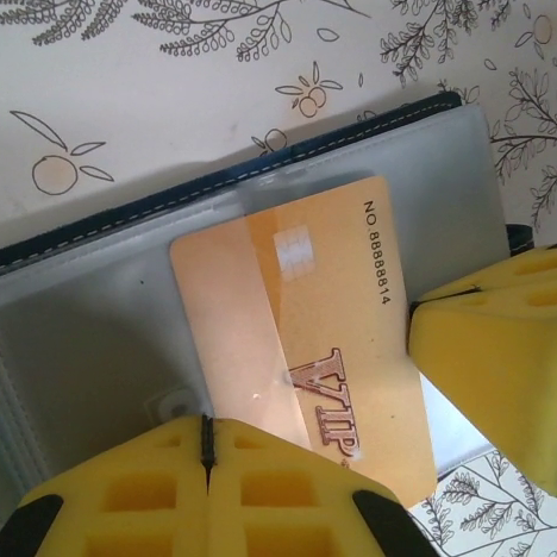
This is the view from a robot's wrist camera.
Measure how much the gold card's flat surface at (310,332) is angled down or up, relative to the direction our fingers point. 18 deg up
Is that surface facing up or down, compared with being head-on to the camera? down
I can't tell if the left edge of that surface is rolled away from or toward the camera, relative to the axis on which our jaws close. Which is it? toward
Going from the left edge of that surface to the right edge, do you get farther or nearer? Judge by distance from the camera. farther
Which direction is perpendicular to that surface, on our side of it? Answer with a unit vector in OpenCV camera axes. x=0.50, y=0.13, z=-0.86
